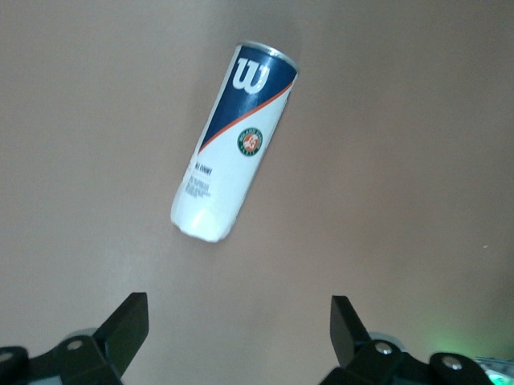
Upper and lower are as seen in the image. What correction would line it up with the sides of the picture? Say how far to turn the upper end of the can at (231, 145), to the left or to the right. turn it 21 degrees left
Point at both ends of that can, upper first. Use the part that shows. (270, 46) and (196, 237)
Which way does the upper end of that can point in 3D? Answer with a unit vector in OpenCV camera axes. [0.37, -0.92, -0.12]
